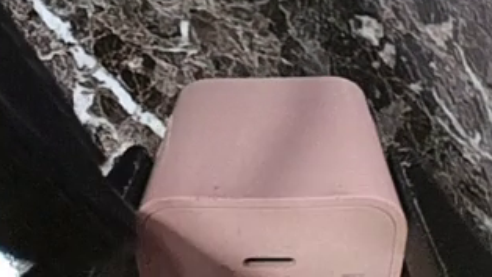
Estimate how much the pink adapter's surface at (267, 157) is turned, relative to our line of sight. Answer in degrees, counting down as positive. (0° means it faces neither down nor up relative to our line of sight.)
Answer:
-56
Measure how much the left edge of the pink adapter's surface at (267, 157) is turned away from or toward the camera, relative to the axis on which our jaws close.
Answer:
0°.
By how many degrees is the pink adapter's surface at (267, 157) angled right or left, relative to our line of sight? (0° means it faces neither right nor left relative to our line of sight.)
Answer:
2° left.
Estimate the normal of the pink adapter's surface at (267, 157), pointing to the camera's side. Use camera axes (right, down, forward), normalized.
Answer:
x=-0.03, y=-0.85, z=-0.53
